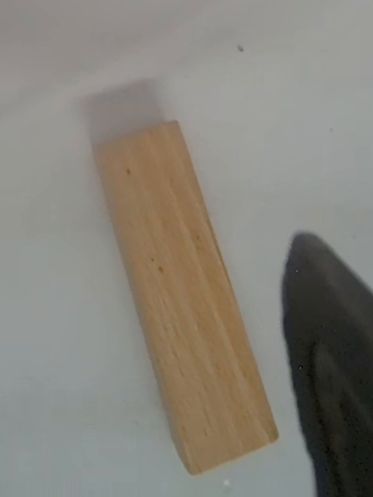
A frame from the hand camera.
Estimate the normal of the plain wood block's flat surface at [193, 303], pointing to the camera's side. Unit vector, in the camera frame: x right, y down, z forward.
x=0.22, y=0.13, z=-0.97
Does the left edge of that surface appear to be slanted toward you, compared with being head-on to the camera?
yes
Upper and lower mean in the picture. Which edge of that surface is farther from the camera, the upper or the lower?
lower
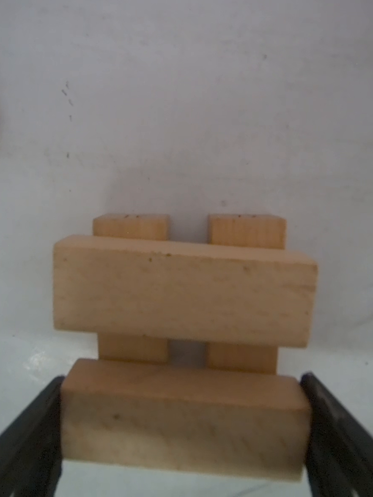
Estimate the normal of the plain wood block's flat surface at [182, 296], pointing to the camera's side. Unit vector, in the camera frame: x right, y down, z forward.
x=-0.01, y=0.22, z=-0.97
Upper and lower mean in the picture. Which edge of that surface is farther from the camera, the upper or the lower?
lower
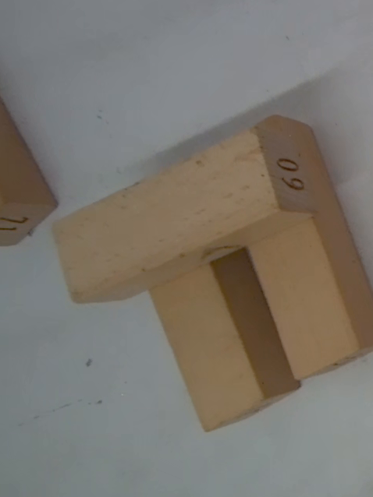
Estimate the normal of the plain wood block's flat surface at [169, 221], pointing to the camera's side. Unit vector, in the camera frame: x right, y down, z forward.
x=-0.77, y=0.01, z=-0.64
